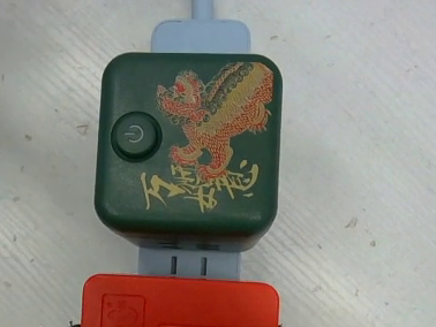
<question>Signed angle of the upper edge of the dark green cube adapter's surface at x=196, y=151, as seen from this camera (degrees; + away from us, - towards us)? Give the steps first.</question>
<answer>Normal (right, down, forward): (0.03, -0.27, -0.96)
Result: 17</answer>
